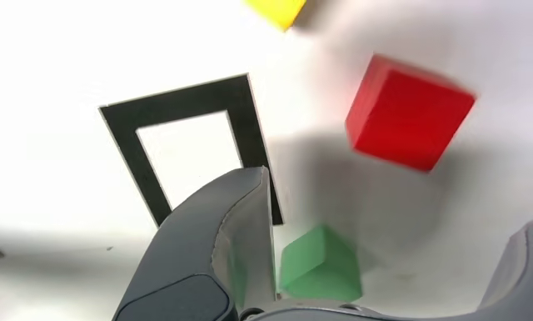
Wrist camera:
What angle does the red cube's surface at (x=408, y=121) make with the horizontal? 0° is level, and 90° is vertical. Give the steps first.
Normal (right, down, forward): (-0.10, 0.44, -0.89)
Up: (-0.11, 0.45, -0.89)
Result: 1 degree
